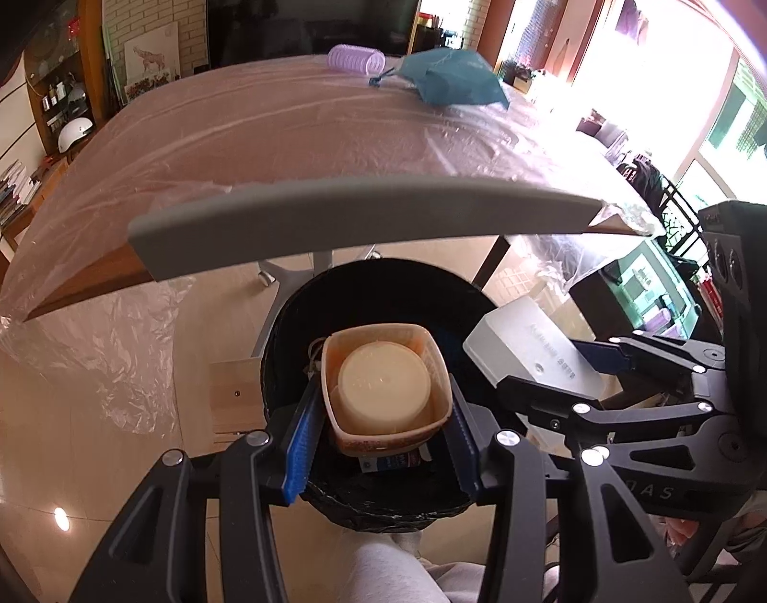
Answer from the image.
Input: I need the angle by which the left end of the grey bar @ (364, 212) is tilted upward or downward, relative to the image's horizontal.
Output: Down by 5°.
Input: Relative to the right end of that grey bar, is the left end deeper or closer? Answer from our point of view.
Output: Closer.
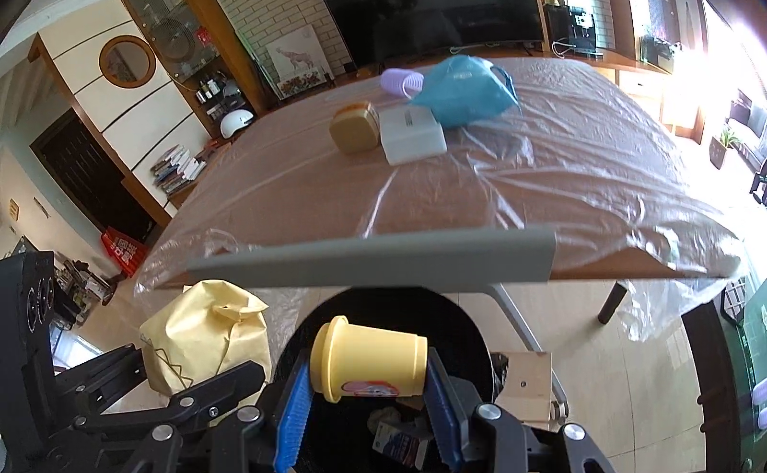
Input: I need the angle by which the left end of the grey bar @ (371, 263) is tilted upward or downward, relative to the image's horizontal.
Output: Down by 2°.
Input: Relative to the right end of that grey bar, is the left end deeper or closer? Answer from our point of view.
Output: Deeper.
